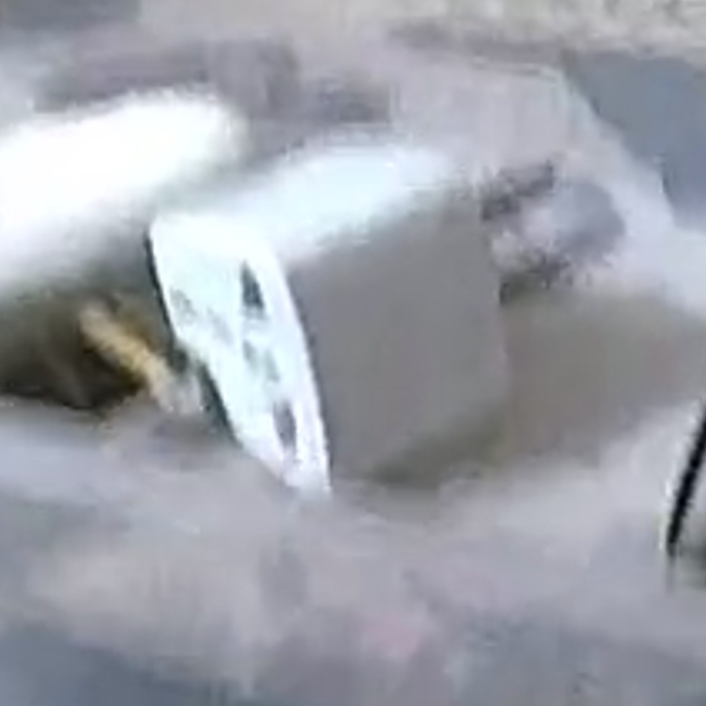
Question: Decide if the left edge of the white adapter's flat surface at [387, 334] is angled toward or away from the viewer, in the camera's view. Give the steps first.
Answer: Normal (right, down, forward): (0.54, 0.33, -0.77)
Result: Toward the viewer

